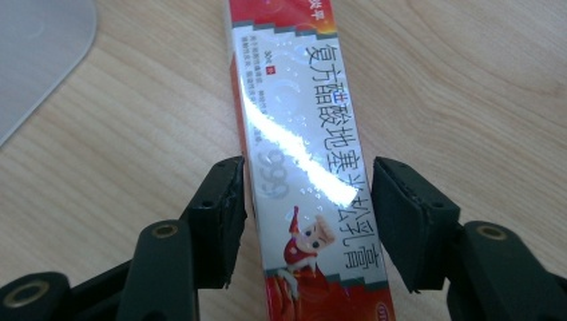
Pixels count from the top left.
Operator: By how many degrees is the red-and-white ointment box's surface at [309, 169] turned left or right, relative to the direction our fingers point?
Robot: Right by 1°
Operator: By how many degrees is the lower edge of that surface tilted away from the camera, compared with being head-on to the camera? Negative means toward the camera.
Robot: -8
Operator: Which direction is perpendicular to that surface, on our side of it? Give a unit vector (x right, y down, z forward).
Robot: [0.02, -0.17, -0.99]
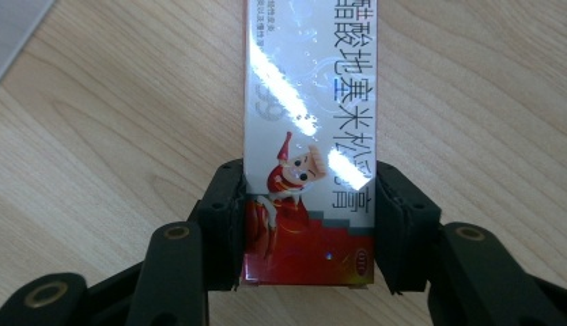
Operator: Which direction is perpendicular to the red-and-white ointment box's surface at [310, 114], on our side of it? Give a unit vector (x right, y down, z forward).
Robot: [-0.04, 0.03, -1.00]
